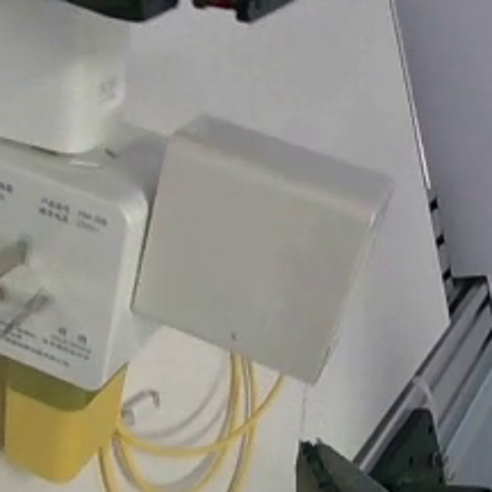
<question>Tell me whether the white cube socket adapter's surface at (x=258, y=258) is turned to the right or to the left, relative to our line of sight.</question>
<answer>Left</answer>
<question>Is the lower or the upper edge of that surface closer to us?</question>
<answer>Upper</answer>
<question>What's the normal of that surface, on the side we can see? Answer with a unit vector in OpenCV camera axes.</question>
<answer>x=-0.29, y=0.37, z=-0.88</answer>
